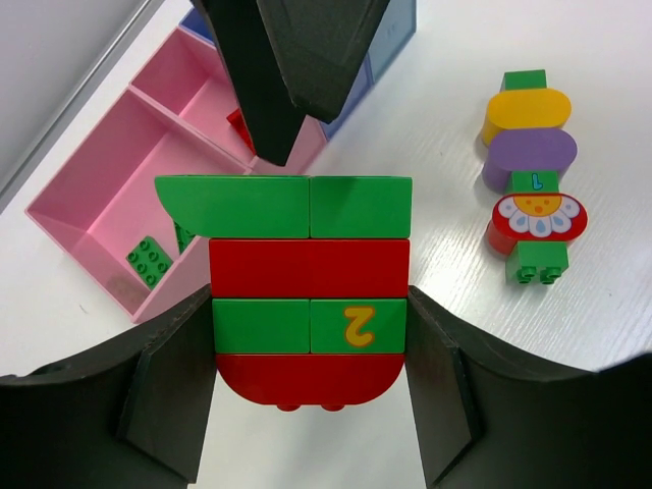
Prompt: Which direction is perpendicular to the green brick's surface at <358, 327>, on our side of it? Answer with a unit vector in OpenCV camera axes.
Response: (0.04, 0.21, -0.98)

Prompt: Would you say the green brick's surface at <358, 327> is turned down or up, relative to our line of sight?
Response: Down.

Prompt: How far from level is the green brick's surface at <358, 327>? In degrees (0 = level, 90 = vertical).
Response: 32 degrees.

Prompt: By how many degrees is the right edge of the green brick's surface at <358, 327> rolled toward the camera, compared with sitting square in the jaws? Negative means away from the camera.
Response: -2

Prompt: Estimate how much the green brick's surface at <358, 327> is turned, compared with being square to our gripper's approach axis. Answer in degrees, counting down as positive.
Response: -38

